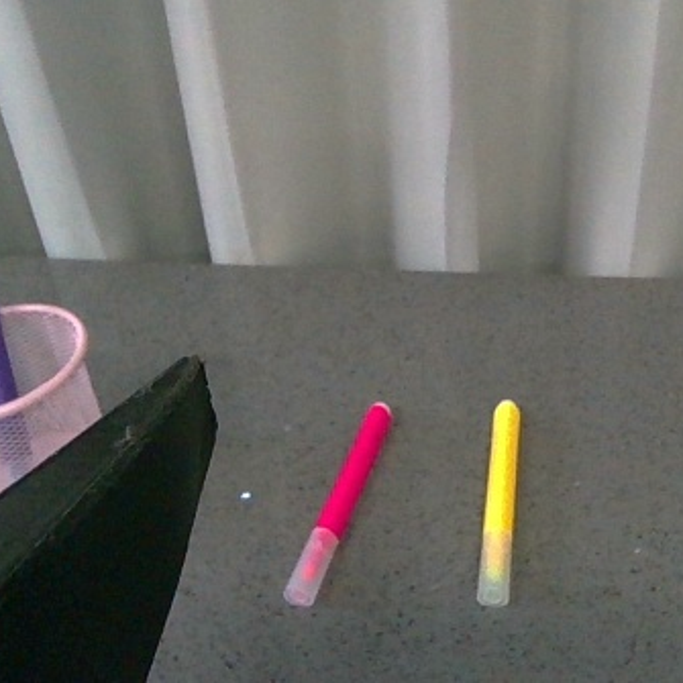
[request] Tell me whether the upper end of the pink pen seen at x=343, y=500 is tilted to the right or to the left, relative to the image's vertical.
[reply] right
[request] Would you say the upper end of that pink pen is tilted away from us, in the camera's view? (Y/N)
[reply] Y
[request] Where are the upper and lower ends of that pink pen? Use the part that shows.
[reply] x=386, y=404 and x=295, y=605
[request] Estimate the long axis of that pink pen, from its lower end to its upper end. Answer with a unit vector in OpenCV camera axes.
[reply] x=0.34, y=-0.61, z=0.72
